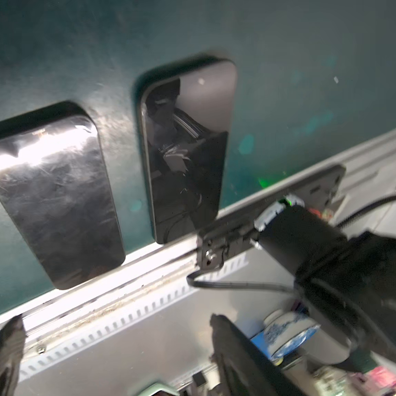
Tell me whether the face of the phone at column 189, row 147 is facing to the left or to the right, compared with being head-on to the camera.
Right
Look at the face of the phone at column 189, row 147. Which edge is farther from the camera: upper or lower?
Lower
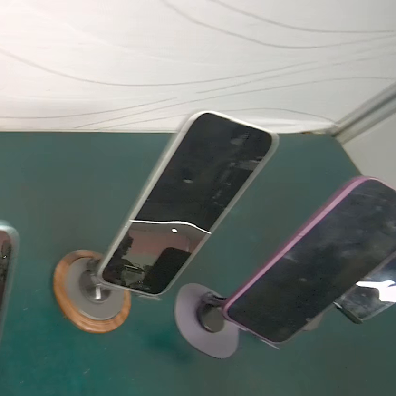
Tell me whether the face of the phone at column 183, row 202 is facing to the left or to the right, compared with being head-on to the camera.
Right
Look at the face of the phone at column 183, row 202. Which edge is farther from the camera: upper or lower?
Lower
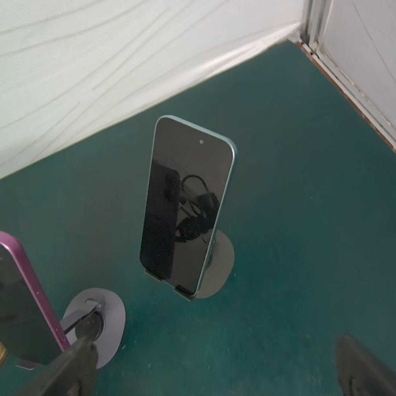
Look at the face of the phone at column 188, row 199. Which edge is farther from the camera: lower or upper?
Lower
